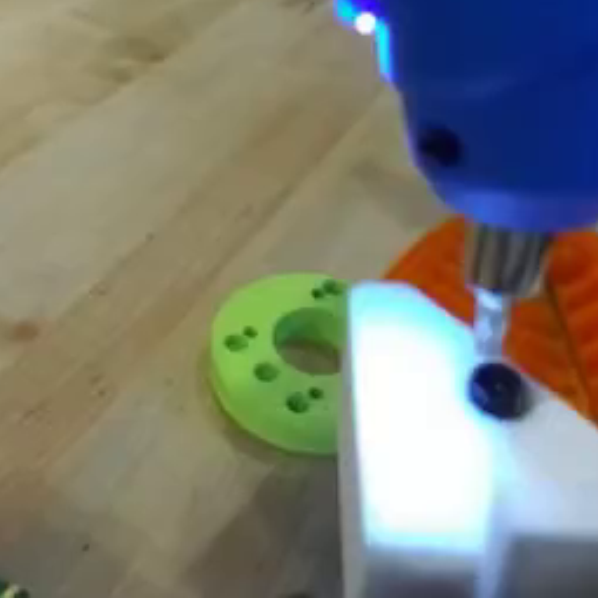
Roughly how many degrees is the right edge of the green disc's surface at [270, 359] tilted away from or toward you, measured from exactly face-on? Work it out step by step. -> Normal (right, down, forward): (0.12, -0.71, -0.70)
Result: Away by 8 degrees
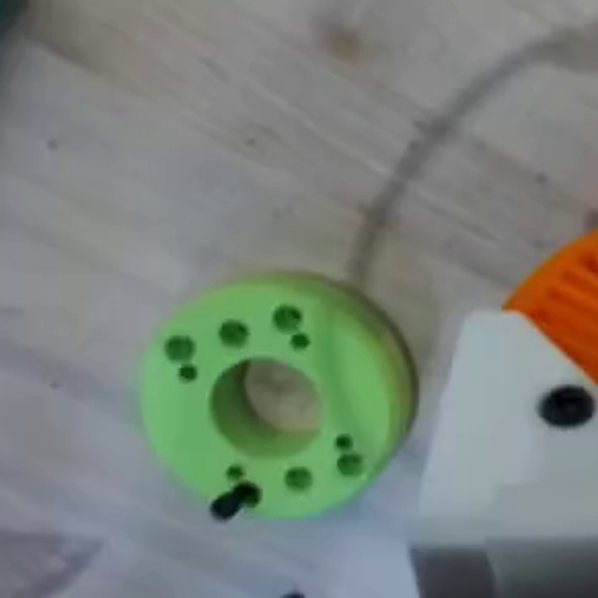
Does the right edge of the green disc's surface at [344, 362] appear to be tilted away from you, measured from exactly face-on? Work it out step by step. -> Normal (right, down, forward): (-0.38, 0.28, -0.88)
Result: No
